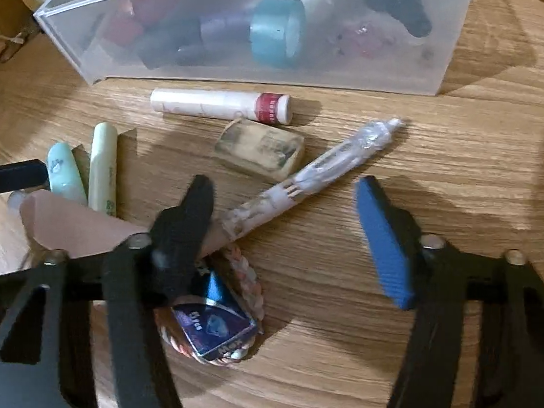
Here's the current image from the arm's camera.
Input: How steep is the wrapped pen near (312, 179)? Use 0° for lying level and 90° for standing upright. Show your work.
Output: Ends: right (400, 117); left (220, 234)
Axis, left to right (right, down, forward): [0.85, -0.53, 0.06]
Up: [-0.21, -0.32, -0.92]
Result: 3 degrees
